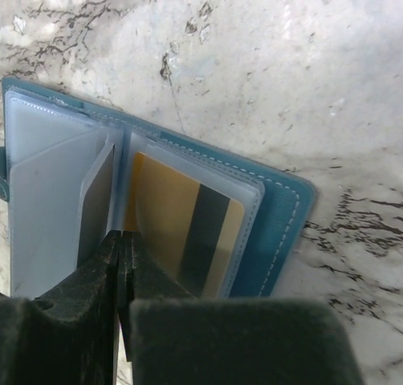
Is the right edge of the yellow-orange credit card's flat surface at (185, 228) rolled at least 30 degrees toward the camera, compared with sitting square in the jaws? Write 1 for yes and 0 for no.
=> 1
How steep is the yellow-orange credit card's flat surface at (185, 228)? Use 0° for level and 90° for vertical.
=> 2 degrees
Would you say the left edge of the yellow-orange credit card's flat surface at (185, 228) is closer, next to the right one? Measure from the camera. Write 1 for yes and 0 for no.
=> 0
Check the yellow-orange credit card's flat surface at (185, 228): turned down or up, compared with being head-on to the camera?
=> down
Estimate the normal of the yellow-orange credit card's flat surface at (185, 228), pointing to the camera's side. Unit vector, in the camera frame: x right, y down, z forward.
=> (-0.53, 0.20, -0.82)
